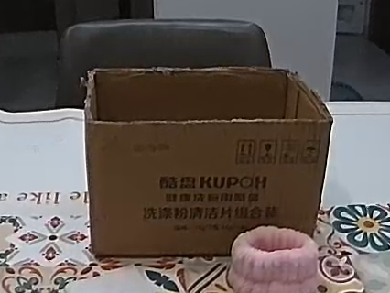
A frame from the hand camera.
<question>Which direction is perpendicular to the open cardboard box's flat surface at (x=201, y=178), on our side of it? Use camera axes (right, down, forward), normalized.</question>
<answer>(0.10, 0.46, -0.88)</answer>
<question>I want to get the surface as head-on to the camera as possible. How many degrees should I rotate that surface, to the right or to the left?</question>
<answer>Turn it to the left by 7 degrees.</answer>
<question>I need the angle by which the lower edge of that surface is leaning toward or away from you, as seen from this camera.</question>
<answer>Away from me by 31 degrees.</answer>
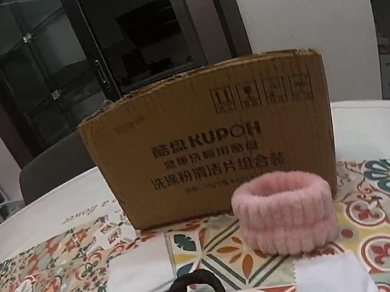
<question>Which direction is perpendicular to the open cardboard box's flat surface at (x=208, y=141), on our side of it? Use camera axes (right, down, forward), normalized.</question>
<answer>(-0.19, 0.40, -0.90)</answer>
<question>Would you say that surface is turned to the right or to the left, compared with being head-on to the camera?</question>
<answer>To the left.</answer>
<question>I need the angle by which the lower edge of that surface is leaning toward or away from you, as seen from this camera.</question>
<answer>Away from me by 23 degrees.</answer>
